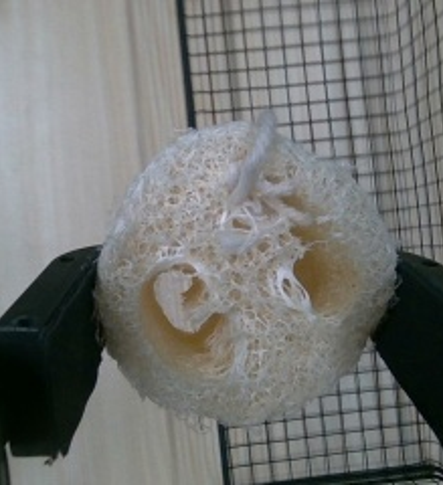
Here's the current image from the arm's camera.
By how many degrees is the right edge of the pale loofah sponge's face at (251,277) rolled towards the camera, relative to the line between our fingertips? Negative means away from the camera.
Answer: -2
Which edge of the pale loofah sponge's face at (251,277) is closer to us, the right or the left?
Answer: Left
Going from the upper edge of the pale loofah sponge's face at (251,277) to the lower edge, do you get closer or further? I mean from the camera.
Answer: Further
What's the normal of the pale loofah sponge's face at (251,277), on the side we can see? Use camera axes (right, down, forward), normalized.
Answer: [0.10, 0.11, -0.99]
